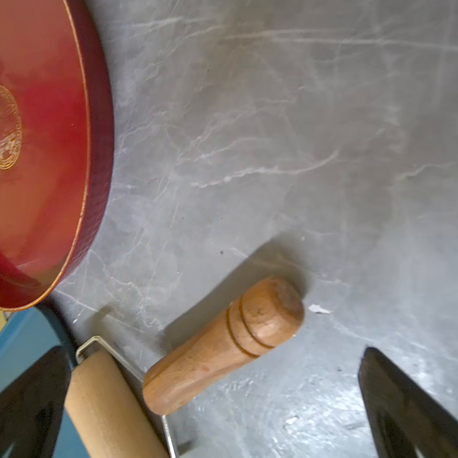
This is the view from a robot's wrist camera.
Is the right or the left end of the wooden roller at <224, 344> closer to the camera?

the right end

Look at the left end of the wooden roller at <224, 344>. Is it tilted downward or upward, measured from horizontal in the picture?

downward

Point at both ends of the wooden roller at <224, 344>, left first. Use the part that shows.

<145, 402> and <296, 292>

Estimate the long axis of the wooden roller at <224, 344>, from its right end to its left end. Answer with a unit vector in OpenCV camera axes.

x=-0.65, y=0.59, z=0.48

